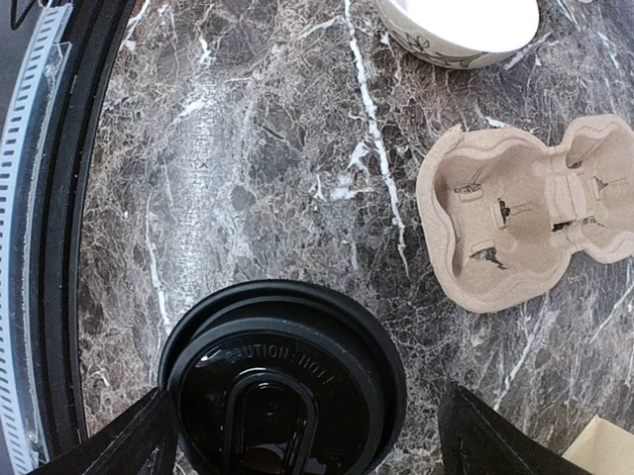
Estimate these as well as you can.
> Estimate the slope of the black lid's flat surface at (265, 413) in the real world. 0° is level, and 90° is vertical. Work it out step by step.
Normal (right, down, forward): x=-0.03, y=0.02, z=-1.00
Up: x=0.01, y=-0.03, z=-1.00
Result: 4°
